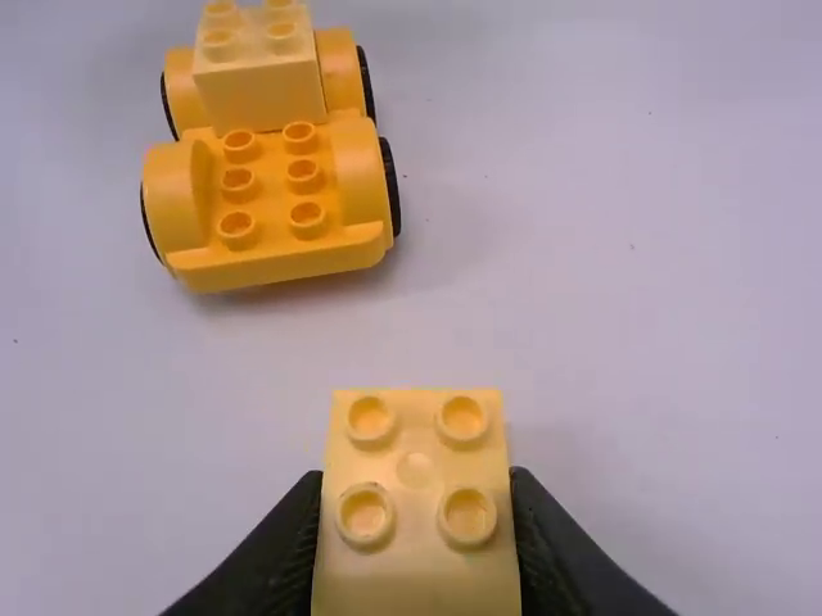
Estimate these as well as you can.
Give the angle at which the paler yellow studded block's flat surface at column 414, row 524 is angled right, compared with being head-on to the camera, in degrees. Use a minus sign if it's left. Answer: 0
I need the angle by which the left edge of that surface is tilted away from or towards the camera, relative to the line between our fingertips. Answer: Towards the camera by 1°.
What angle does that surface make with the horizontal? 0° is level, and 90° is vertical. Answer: 2°.
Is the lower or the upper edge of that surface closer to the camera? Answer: The lower edge.
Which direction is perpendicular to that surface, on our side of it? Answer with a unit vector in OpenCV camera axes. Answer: (0.00, -0.56, -0.83)
